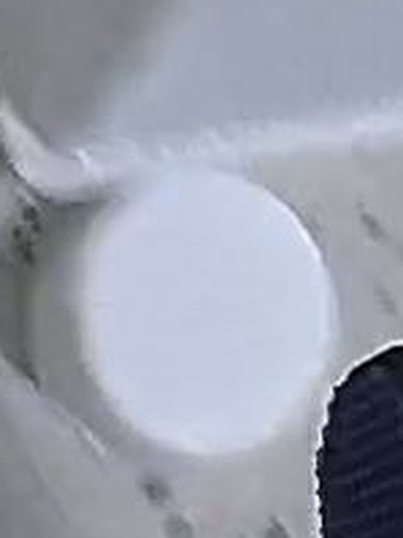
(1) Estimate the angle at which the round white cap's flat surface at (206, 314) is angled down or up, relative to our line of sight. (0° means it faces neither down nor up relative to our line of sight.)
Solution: 10° up
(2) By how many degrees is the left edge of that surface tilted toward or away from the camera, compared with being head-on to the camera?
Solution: 28° toward
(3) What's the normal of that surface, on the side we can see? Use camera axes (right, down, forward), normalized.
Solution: [0.46, -0.18, -0.87]
